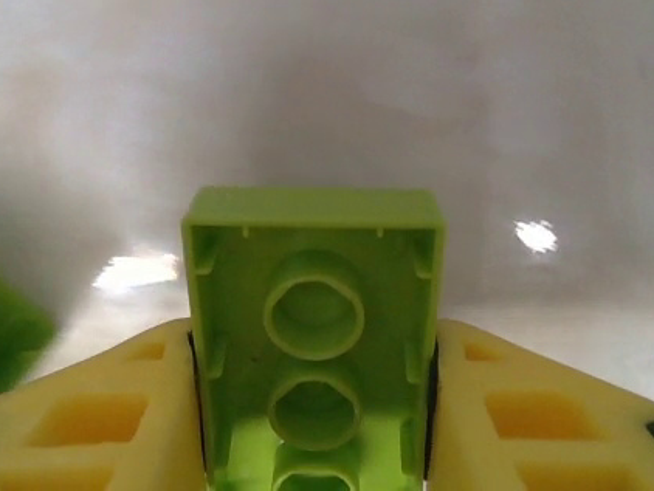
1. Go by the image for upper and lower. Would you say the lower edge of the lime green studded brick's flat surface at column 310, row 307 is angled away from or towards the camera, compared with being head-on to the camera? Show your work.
Normal (right, down, forward): [-0.01, 0.41, -0.91]
Result: away
